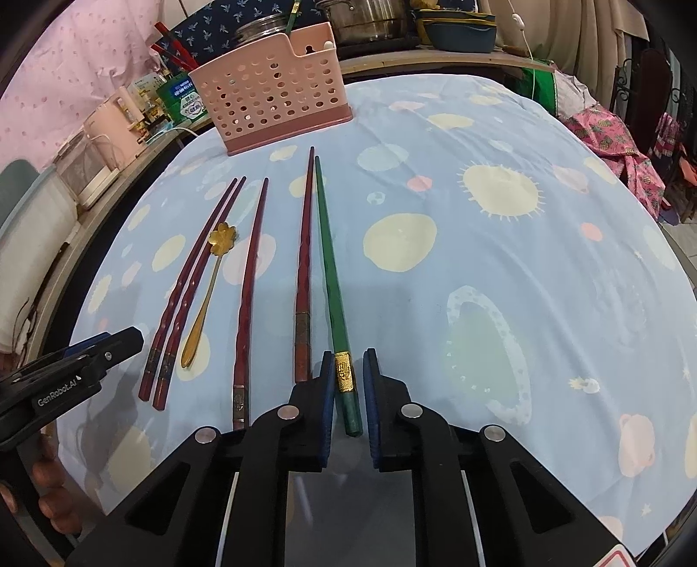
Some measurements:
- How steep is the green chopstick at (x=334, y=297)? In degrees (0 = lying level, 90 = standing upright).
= 0 degrees
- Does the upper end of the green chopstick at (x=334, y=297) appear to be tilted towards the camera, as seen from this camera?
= no
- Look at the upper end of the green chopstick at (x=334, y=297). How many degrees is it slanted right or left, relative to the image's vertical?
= left by 8 degrees
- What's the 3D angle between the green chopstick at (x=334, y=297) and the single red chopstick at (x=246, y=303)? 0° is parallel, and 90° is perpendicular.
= 2 degrees
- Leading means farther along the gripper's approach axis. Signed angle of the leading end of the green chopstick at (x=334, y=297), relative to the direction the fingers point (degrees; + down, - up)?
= -40
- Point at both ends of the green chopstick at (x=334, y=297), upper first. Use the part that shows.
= (x=316, y=156) and (x=355, y=437)
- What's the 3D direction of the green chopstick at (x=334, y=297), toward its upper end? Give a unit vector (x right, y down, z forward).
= (-0.14, -0.79, 0.60)
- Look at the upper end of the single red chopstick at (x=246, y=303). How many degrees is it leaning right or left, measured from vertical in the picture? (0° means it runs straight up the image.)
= right by 6 degrees
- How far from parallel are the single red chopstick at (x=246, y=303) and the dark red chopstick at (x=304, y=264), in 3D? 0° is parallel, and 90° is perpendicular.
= 3 degrees
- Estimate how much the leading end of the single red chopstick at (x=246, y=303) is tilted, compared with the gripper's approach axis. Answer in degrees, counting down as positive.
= -40
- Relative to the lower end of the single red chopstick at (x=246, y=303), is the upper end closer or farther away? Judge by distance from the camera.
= farther away
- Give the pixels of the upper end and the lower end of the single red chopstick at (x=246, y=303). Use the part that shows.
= (x=267, y=178) and (x=241, y=430)
